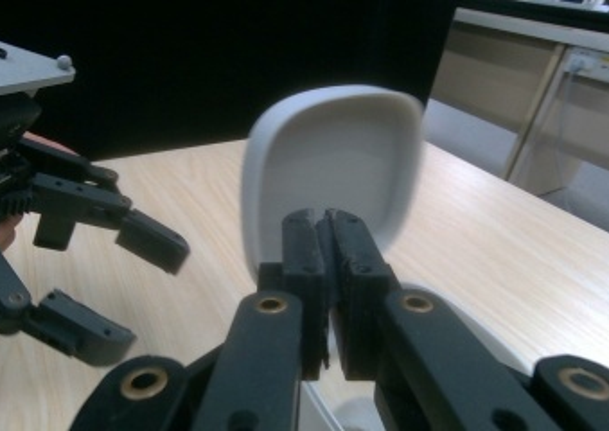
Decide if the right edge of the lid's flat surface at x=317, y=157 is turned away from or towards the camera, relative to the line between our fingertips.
away from the camera

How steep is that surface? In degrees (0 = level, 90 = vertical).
90°

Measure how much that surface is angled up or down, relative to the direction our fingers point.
down by 19°

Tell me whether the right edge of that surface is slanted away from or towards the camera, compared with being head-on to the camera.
away from the camera

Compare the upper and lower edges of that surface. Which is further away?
the lower edge

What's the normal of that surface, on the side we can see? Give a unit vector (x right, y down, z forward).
[0.60, 0.49, -0.63]

